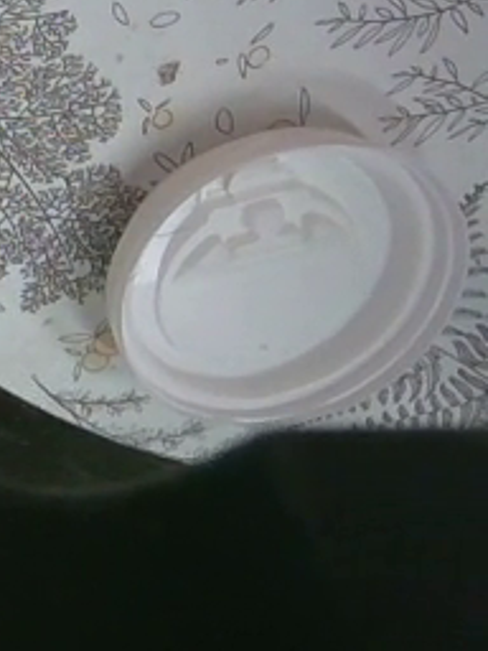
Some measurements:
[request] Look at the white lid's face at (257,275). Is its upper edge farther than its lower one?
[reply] No.
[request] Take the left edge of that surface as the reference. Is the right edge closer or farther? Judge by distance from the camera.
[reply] Farther.
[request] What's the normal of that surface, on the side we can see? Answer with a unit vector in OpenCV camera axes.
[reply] x=0.49, y=0.56, z=-0.66
